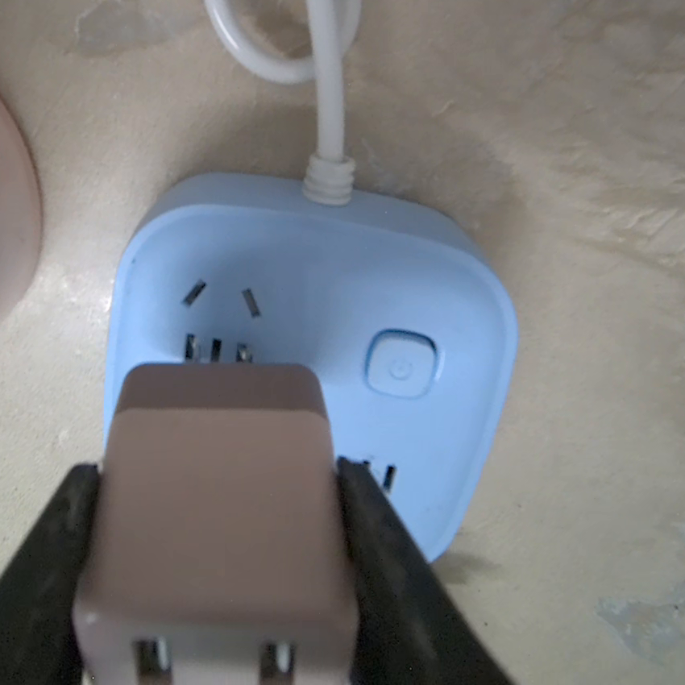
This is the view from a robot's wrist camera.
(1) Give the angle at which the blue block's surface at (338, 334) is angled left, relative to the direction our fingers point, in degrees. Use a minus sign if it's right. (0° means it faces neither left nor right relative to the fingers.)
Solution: 8
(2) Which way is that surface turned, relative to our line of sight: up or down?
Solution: Down
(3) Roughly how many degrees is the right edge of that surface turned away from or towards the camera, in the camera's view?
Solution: Away by 5 degrees
